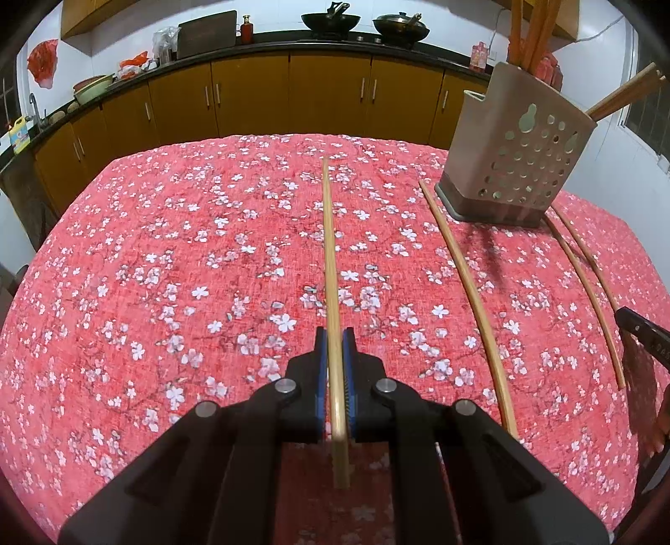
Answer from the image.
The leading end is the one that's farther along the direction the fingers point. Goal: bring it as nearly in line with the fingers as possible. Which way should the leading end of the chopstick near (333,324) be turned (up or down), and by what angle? turn it 32° down
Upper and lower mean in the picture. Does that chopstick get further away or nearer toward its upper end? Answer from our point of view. further away
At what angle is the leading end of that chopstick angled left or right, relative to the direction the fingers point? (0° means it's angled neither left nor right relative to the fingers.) 2° left
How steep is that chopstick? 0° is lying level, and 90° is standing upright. 5°
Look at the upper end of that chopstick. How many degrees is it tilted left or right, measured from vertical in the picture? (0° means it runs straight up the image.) 3° left
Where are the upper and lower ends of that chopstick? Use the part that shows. (326,156) and (341,488)
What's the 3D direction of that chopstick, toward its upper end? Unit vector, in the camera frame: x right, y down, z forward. (-0.04, -0.73, 0.68)
